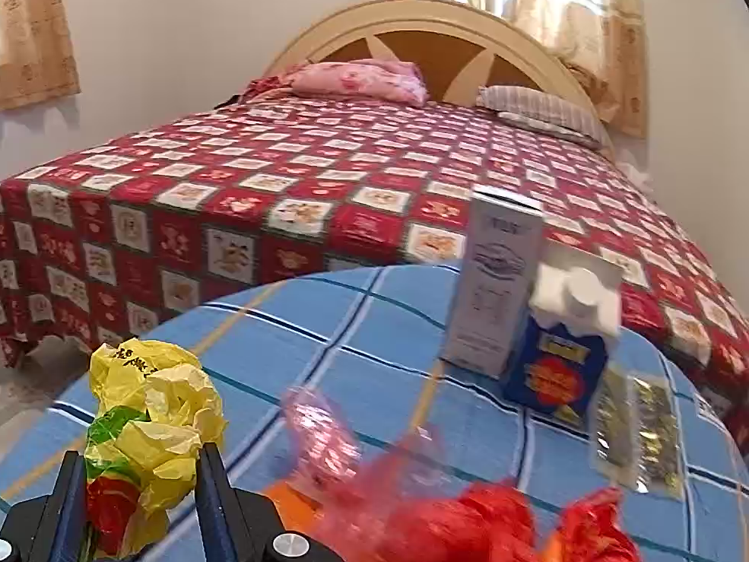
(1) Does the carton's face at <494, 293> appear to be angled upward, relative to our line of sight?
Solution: no
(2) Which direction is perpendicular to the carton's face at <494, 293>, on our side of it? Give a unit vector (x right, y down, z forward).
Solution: [-0.31, 0.37, -0.88]
